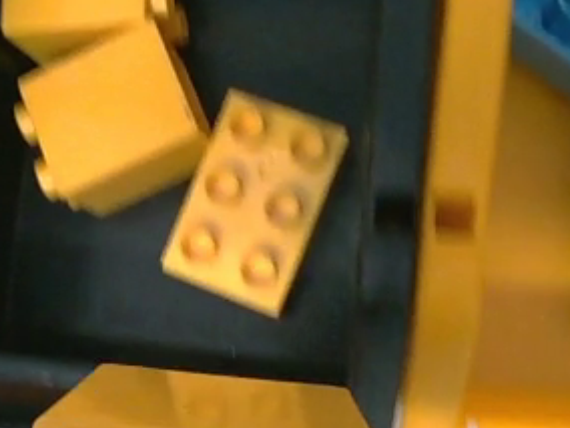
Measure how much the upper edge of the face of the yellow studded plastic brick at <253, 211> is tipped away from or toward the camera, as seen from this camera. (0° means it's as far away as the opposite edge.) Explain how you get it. Normal (right, down, forward): x=-0.10, y=-0.10, z=-0.99
Result: Away from the camera by 6 degrees.
